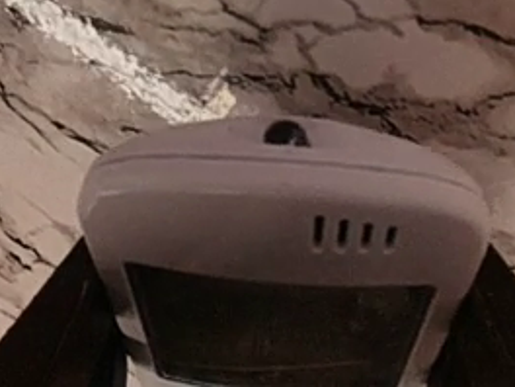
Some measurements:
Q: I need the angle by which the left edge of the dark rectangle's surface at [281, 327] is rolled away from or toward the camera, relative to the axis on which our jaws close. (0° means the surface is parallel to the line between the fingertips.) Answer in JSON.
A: {"direction": "away", "degrees": 6}
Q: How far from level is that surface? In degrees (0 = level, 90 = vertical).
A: 14 degrees
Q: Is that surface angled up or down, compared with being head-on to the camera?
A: down
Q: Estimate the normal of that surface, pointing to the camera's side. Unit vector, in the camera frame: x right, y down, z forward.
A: (-0.11, 0.72, -0.68)
